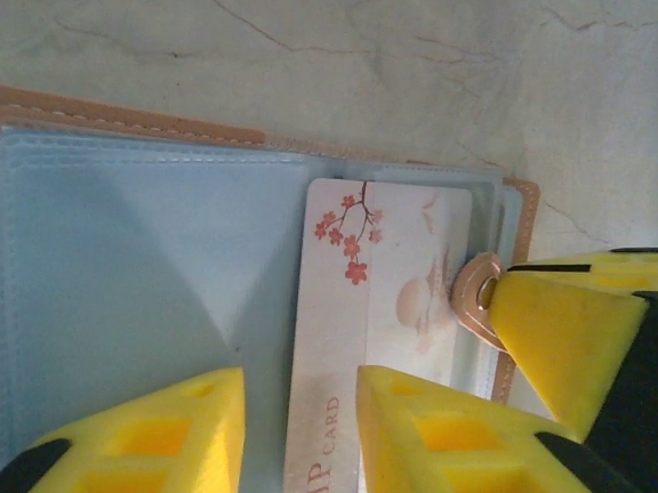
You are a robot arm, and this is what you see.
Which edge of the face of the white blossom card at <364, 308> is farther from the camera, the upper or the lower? the lower edge
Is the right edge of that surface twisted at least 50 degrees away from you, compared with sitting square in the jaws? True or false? false
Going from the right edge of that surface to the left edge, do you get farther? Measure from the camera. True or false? false
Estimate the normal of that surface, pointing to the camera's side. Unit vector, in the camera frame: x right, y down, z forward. [0.49, 0.20, -0.85]
